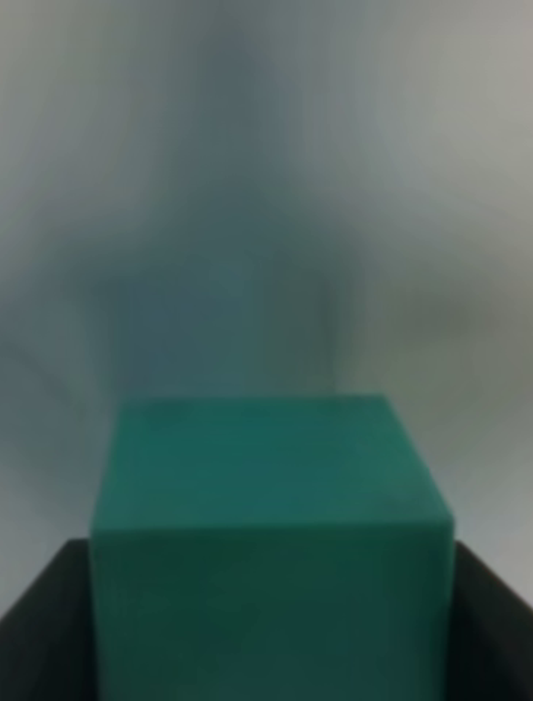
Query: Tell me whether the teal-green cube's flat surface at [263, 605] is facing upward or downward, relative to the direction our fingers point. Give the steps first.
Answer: Normal (right, down, forward): [0.16, 0.16, -0.97]
Fingers: [-0.02, -0.39, 0.92]
Result: up
